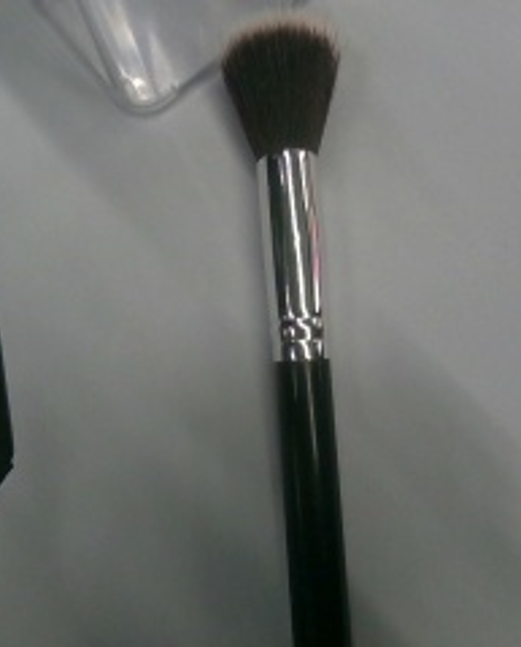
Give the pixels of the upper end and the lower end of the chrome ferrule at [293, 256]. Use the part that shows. [282, 150] and [303, 360]
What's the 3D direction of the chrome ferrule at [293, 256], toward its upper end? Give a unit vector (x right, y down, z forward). [-0.09, -0.99, 0.11]
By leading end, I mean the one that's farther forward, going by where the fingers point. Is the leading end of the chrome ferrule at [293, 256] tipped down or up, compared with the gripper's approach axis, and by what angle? up by 66°
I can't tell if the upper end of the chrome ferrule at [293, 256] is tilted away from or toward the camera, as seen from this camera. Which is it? away
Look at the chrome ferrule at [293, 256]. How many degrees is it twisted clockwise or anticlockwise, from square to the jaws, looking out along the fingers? anticlockwise by 6°
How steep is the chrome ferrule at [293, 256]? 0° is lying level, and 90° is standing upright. 3°
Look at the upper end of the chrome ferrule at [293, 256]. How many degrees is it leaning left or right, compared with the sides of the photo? left by 6°
